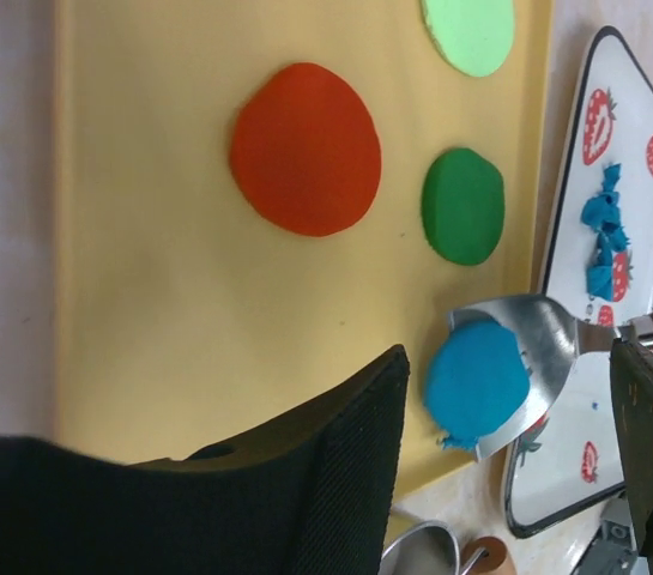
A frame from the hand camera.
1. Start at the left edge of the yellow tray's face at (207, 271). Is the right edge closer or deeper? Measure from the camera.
Deeper.
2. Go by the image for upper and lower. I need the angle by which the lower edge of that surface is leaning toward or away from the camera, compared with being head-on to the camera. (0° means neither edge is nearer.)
Away by 7 degrees.
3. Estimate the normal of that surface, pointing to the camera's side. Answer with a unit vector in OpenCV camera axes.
[0.61, 0.12, -0.79]
